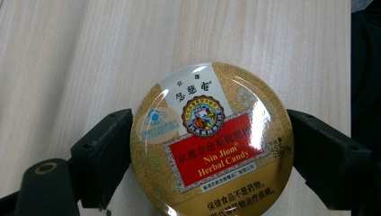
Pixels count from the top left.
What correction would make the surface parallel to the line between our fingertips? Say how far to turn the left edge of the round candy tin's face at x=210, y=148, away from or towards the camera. turn it 1° away from the camera
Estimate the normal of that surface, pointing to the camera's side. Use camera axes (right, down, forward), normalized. x=0.02, y=-0.14, z=-0.99
